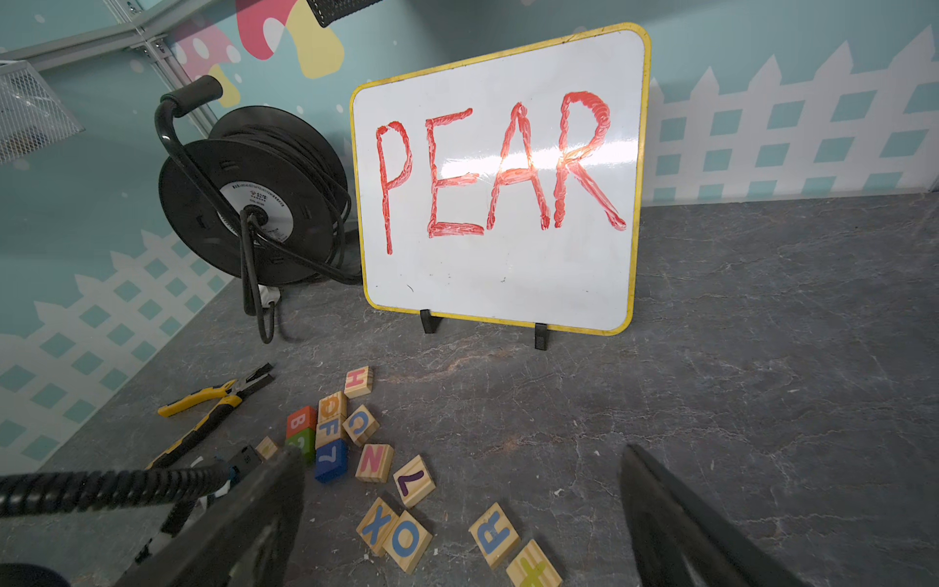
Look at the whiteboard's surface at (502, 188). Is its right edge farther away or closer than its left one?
Closer
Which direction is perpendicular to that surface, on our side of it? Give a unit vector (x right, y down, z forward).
x=-0.38, y=0.21, z=-0.90
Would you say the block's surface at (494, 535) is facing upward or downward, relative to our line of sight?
Up
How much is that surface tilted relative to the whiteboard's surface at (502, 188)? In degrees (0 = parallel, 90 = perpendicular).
58°
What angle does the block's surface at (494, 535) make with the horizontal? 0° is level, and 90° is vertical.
2°
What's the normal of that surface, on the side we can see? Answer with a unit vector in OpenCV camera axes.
x=-0.23, y=-0.71, z=-0.67
